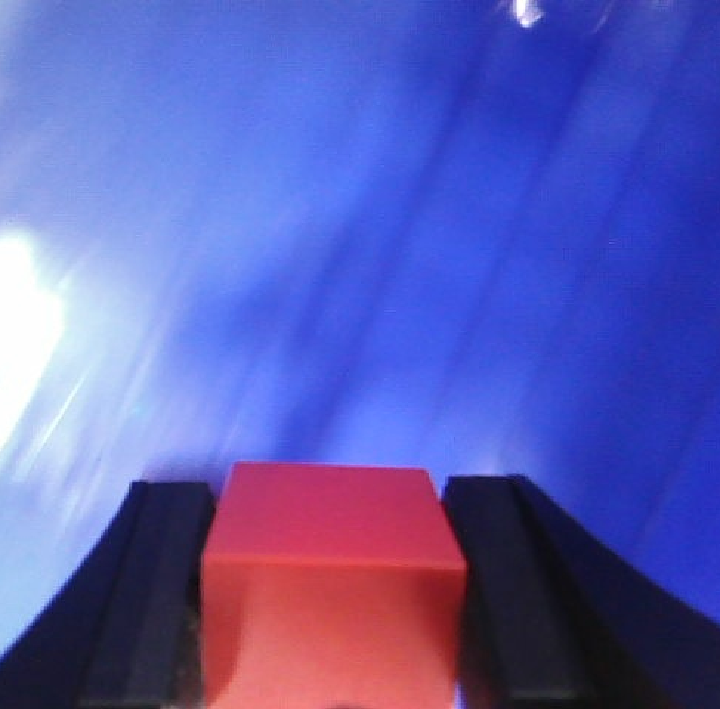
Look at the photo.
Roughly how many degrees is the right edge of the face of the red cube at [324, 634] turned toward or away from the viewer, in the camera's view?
Away by 6°.
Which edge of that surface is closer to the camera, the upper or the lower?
Upper.
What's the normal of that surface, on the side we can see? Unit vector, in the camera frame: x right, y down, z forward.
(0.13, 0.25, -0.96)
